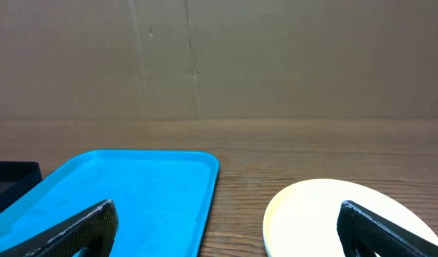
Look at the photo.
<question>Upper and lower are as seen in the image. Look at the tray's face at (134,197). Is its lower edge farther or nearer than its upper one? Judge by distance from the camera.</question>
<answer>Nearer</answer>
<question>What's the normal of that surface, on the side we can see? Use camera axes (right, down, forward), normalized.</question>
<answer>(-0.07, -0.90, -0.44)</answer>
